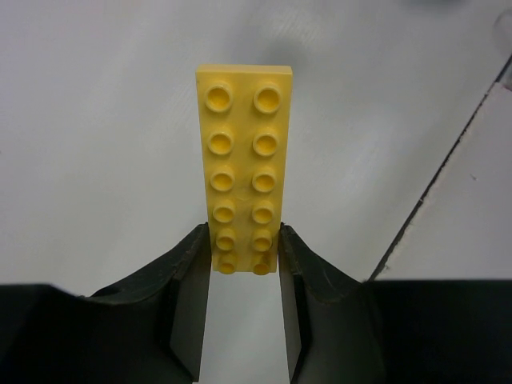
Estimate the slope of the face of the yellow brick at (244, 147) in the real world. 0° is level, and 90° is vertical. 31°
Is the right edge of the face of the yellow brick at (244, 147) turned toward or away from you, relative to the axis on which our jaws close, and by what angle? toward by 3°
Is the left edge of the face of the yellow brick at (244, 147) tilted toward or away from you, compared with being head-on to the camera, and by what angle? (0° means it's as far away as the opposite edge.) away by 5°
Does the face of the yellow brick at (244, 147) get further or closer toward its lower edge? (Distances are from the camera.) further
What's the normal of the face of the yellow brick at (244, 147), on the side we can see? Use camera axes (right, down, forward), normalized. [-0.05, 0.55, -0.83]
